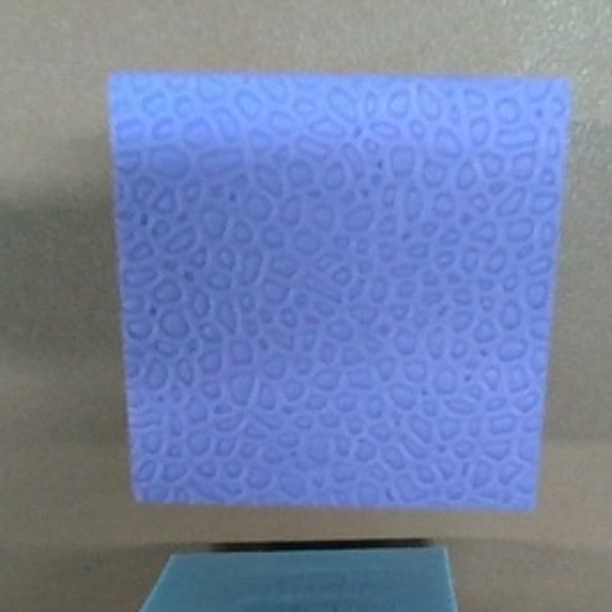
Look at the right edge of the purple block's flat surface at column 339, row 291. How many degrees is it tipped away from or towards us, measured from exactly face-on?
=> 2 degrees towards us.
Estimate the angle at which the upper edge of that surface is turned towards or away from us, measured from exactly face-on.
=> 8 degrees towards us.
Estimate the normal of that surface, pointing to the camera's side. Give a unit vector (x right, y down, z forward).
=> [-0.08, 0.15, -0.99]
